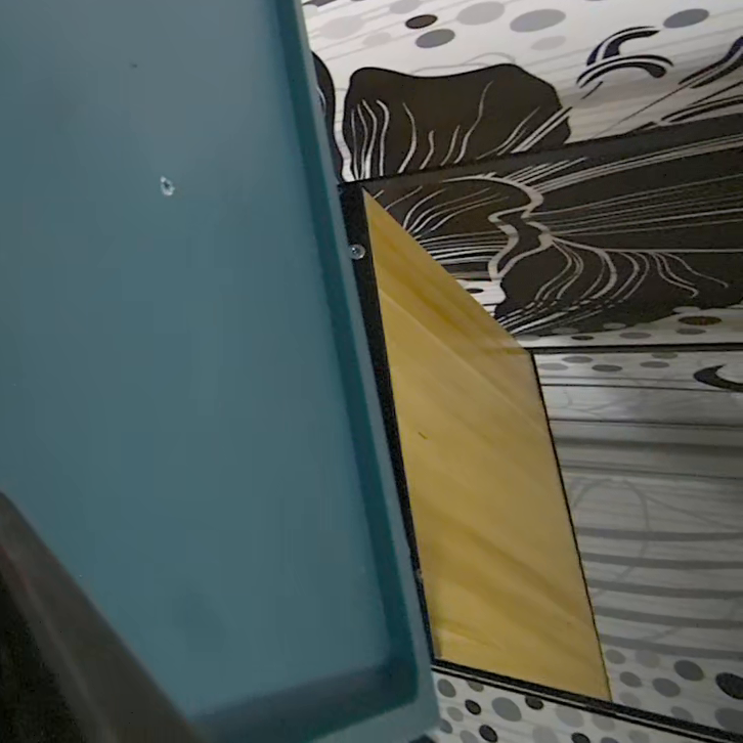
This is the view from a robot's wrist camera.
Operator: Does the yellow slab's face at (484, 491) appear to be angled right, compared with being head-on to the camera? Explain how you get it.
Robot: Normal (right, down, forward): (0.96, -0.10, -0.27)
Result: Yep
